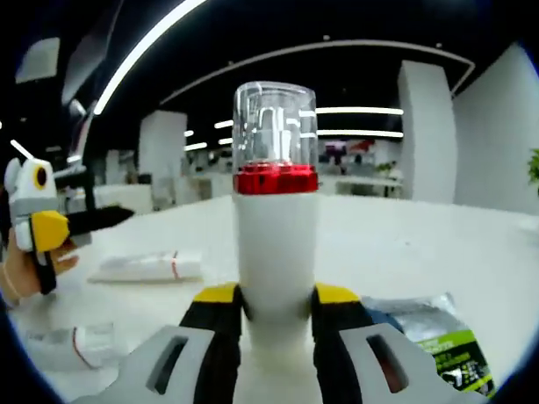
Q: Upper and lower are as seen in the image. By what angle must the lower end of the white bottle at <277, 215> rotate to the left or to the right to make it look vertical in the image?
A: turn it to the left by 1°
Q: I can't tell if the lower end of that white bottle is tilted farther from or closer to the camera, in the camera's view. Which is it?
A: farther from the camera
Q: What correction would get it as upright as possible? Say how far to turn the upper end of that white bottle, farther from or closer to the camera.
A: turn it closer to the camera by 2°
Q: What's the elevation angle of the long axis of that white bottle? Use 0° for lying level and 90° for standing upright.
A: 88°
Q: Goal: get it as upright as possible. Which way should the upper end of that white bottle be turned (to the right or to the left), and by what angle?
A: 0°
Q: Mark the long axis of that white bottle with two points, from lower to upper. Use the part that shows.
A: <279, 349> and <275, 81>
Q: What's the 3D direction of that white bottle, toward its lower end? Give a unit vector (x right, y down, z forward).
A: x=0.02, y=0.99, z=0.13
